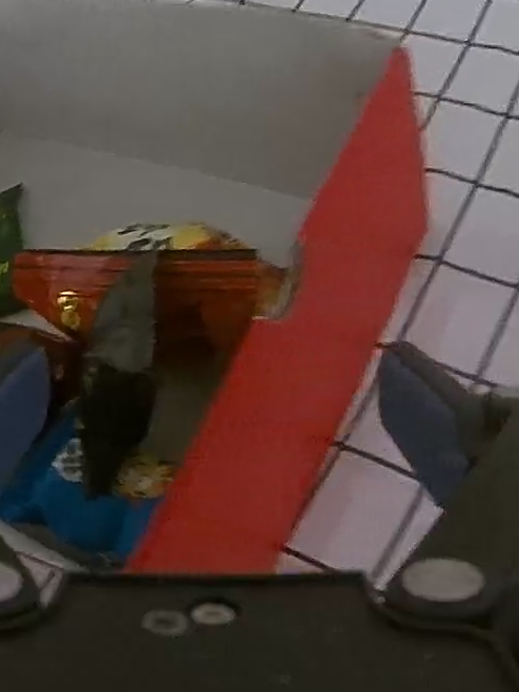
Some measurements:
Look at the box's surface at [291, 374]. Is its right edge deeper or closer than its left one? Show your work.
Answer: Normal (right, down, forward): x=0.87, y=0.27, z=-0.41
Result: Deeper.
